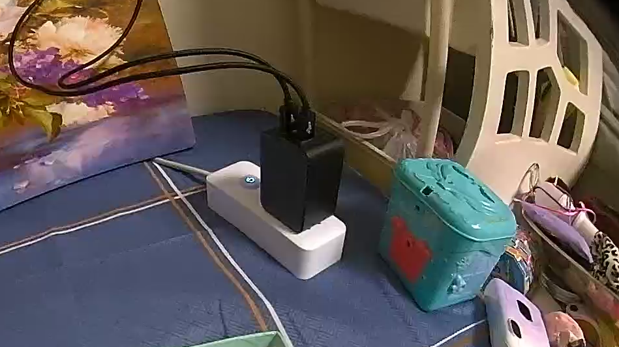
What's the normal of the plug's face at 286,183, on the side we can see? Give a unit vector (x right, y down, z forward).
[-0.62, 0.35, -0.70]
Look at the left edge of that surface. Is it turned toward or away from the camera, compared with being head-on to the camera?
away
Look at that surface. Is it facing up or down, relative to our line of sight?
down
